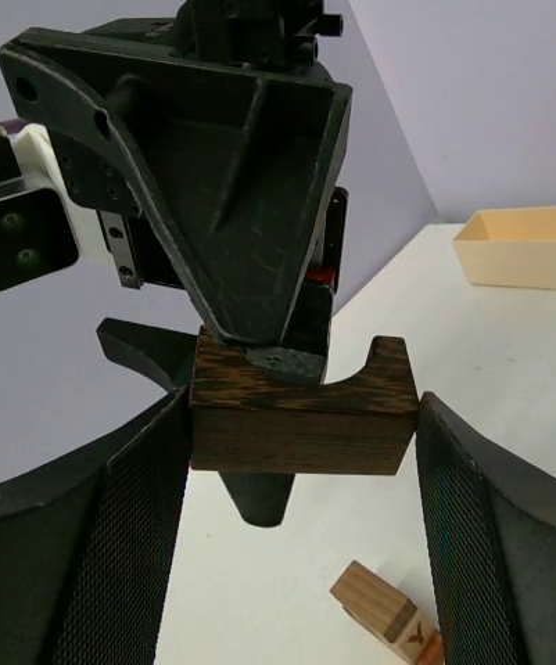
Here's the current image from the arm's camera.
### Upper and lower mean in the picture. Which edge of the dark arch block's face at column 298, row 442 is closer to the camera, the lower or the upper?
Upper.

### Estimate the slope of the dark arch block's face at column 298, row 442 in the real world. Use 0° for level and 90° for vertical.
80°.

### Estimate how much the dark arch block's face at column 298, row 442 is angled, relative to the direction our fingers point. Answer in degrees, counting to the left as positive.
-5

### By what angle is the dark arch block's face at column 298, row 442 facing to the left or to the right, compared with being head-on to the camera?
Right by 4°.

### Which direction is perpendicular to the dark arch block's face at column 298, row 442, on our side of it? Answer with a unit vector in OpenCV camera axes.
(0.01, 0.67, -0.74)

